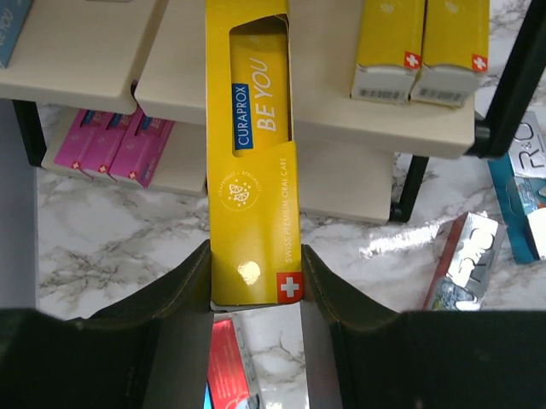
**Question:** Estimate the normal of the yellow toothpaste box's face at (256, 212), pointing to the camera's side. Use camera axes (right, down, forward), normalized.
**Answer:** (0.04, -0.19, -0.98)

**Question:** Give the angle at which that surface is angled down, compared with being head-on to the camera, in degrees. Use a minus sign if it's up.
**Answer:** -9

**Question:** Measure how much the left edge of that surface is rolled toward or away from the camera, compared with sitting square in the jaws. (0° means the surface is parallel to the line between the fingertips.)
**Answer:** toward the camera by 3°

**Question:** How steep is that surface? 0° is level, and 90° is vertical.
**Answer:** 7°

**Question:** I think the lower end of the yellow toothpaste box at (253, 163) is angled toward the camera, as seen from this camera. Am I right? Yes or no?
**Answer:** yes

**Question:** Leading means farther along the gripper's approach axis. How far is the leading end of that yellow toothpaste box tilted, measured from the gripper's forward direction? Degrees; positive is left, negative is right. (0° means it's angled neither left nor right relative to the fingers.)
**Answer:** 3

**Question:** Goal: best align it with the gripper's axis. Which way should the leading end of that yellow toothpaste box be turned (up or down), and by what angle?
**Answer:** turn it down by 30°

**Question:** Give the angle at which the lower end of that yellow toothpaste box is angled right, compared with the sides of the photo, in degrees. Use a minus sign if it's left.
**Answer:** 2

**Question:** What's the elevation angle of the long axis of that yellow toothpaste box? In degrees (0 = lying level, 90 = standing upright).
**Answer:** 4°

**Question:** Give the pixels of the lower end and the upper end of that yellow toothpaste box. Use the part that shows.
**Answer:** (259, 309) and (246, 0)

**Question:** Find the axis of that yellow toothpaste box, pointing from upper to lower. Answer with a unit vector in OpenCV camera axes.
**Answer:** (0.05, 0.98, -0.19)

